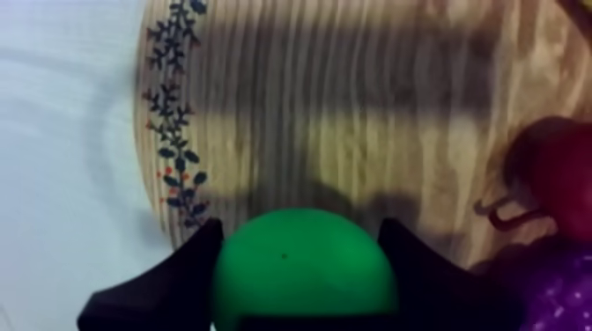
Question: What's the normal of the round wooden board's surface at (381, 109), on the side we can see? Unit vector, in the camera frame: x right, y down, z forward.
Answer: x=-0.11, y=0.35, z=-0.93

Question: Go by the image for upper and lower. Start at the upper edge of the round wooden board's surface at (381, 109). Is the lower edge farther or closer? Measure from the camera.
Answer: farther

